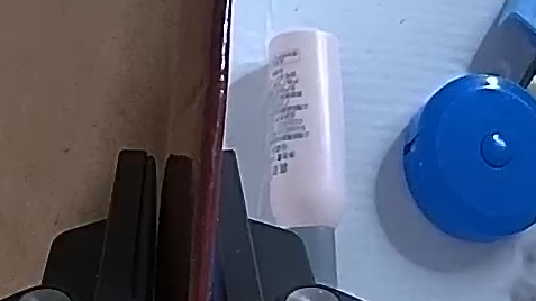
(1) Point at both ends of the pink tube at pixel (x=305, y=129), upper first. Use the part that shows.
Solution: (x=303, y=30) and (x=305, y=228)
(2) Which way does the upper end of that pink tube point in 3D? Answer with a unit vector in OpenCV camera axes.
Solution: (0.00, -0.97, 0.25)
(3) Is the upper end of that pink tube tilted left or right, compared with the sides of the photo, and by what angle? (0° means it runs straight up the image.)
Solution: 1° left.
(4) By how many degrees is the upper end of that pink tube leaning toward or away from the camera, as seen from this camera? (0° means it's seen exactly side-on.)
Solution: 16° away.
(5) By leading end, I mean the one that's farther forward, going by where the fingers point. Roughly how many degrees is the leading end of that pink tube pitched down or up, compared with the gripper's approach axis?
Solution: 47° up.
